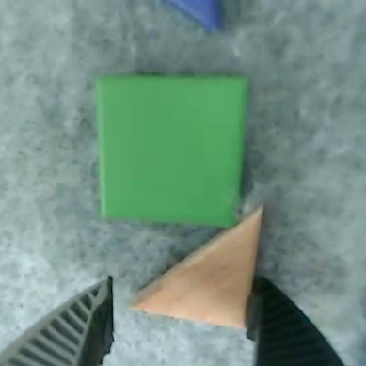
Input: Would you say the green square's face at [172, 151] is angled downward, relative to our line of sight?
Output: yes
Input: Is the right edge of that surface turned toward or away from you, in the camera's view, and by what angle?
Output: 9° toward
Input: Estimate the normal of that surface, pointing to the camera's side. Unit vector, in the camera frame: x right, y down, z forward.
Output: x=-0.12, y=0.26, z=-0.96
